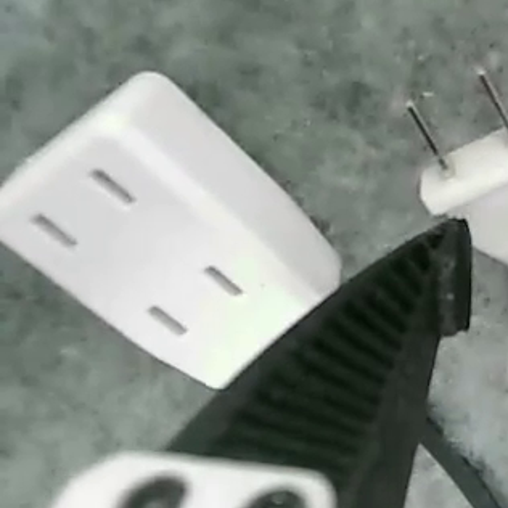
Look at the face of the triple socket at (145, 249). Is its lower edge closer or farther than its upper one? farther
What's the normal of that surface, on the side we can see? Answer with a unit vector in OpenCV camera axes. x=-0.19, y=0.51, z=-0.84
